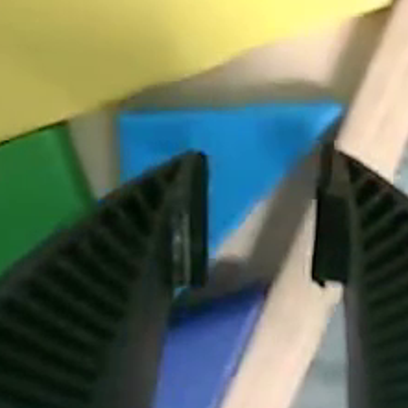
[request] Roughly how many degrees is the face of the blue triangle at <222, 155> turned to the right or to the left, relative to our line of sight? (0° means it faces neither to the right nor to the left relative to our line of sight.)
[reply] 5 degrees to the left
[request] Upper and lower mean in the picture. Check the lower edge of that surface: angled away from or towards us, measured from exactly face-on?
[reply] Away from us
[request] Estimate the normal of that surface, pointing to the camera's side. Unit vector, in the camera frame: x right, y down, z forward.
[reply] [-0.11, 0.28, -0.95]
